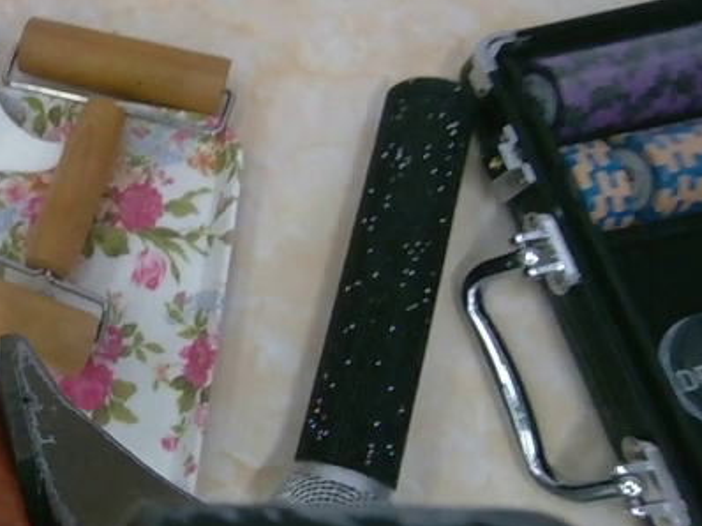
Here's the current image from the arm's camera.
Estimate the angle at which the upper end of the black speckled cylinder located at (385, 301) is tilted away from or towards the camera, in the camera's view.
23 degrees away
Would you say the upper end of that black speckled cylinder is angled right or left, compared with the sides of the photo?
right
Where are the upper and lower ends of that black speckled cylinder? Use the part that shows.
(432, 78) and (338, 521)
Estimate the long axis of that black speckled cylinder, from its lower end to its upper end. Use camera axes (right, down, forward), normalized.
[0.19, -0.90, 0.40]
